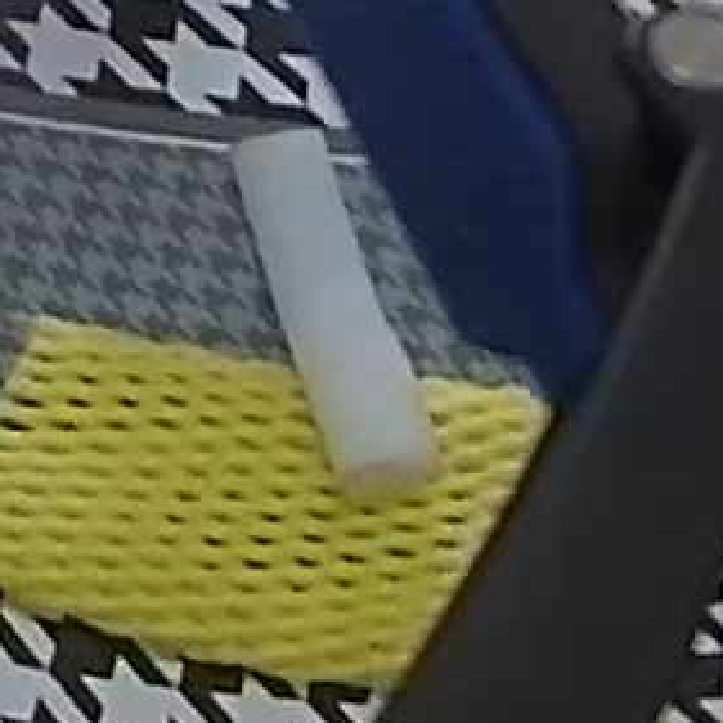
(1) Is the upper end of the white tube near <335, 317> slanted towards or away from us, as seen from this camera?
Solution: Away
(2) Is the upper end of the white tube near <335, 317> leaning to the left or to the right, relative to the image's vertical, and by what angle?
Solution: 19° left
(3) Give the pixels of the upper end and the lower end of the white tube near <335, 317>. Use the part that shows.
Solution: <268, 131> and <396, 501>
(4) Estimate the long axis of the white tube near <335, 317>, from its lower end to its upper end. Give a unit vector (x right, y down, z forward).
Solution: (-0.29, -0.74, 0.61)
